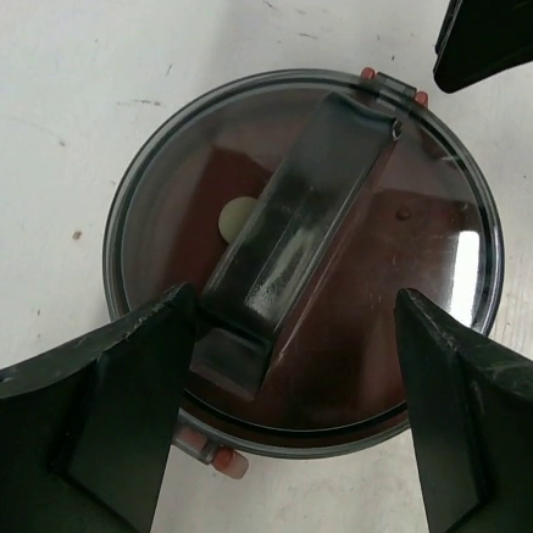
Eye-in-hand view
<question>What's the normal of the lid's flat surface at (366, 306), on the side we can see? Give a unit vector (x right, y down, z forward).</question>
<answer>(-0.13, -0.21, -0.97)</answer>
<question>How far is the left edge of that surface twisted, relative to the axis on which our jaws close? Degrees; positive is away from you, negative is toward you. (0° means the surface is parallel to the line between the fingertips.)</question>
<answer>2</answer>
